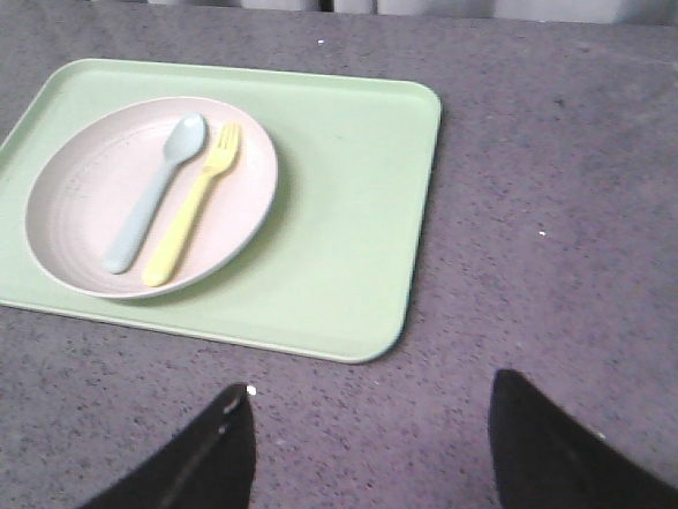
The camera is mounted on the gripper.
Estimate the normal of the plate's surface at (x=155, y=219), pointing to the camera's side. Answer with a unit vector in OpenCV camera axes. x=-0.09, y=-0.56, z=-0.82
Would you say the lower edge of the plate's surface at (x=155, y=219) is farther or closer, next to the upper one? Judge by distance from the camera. Closer.
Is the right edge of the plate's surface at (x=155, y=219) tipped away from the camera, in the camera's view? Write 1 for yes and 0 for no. 0
